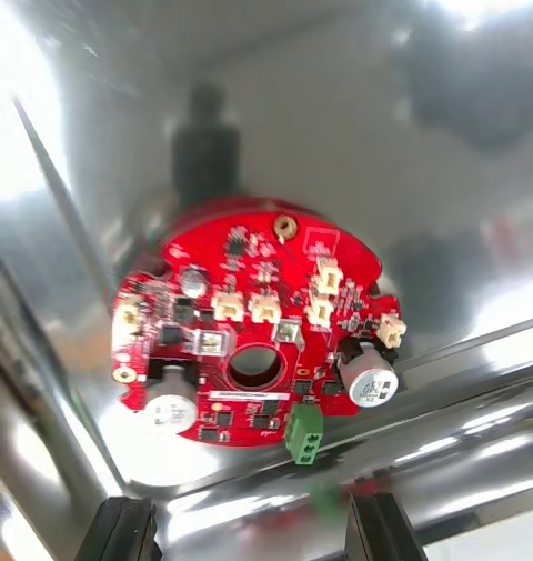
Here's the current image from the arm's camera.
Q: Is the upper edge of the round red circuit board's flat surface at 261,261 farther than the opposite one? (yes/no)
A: No
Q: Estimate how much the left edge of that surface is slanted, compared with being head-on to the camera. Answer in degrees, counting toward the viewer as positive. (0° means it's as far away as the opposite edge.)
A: 9
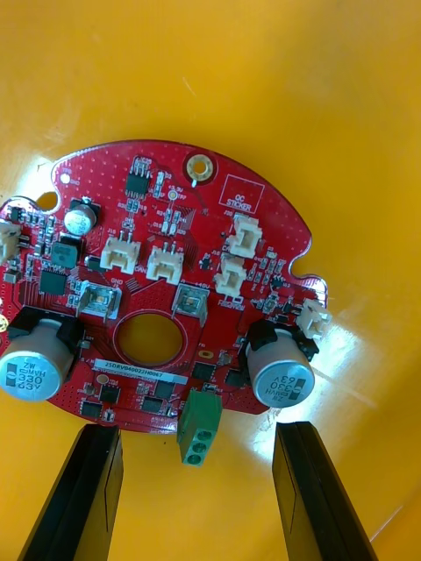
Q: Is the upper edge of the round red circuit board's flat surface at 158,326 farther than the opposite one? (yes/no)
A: No
